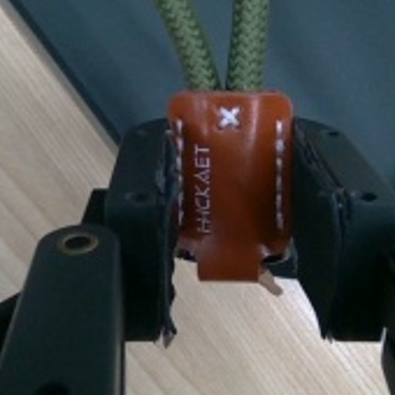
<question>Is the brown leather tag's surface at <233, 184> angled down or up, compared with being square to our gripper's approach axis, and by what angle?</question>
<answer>11° up</answer>
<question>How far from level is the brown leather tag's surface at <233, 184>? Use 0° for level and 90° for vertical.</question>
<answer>9°</answer>
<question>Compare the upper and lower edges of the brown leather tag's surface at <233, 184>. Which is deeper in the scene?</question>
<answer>Lower</answer>
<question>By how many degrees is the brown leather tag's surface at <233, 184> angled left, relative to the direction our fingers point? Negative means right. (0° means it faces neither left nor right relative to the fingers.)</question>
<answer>3</answer>
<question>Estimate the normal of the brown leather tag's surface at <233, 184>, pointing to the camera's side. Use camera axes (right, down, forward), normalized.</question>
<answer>[-0.03, 0.25, -0.97]</answer>
